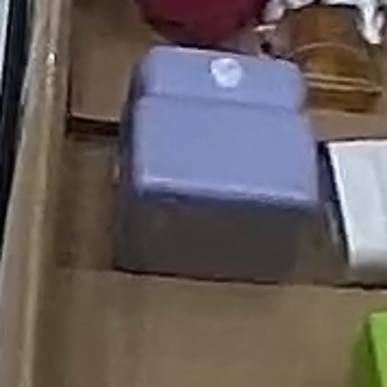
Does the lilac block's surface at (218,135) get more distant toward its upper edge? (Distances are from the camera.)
yes
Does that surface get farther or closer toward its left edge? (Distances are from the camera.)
closer
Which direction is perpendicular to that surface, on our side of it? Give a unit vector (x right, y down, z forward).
x=0.13, y=-0.57, z=-0.81
